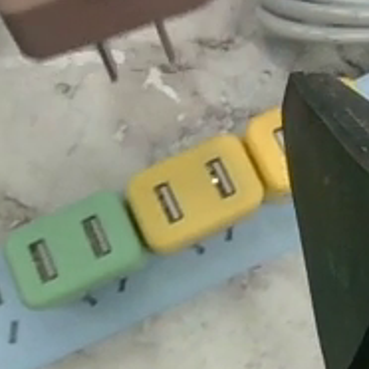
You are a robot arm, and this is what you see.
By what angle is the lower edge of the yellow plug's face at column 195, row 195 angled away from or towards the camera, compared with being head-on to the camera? Towards by 6°
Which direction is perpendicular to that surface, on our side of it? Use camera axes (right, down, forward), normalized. (-0.02, -0.11, -0.99)
